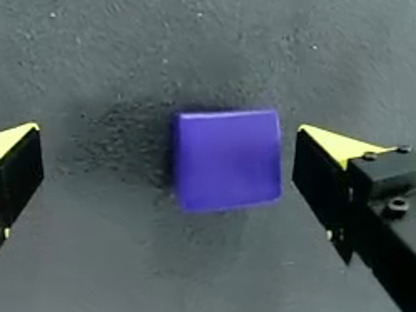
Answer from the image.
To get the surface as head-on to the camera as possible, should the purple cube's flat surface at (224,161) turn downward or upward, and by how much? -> turn it up by 8°
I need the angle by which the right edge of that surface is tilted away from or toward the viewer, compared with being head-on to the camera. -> away by 12°
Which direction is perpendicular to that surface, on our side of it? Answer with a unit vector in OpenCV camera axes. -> (0.16, 0.13, -0.98)
